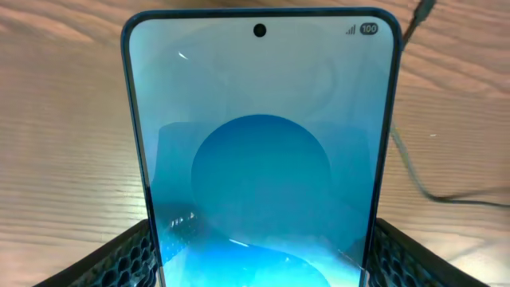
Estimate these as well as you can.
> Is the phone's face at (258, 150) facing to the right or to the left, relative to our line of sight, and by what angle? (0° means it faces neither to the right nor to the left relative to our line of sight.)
0 deg.
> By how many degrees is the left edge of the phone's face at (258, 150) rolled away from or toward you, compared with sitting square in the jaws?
Away from me by 1 deg.
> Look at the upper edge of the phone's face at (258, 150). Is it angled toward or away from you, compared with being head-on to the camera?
Toward me.
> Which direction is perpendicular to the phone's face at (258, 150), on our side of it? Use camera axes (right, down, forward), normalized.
[-0.02, 0.28, -0.96]
